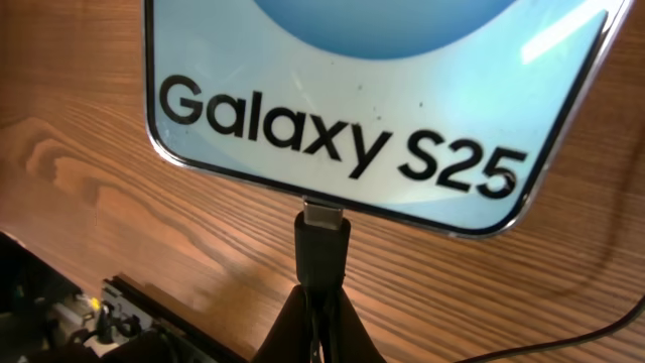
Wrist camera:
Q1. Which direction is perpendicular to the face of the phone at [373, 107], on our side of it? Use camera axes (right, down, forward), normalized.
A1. [-0.15, 0.32, -0.94]

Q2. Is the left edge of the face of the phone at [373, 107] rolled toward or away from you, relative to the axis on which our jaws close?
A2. Away from me.

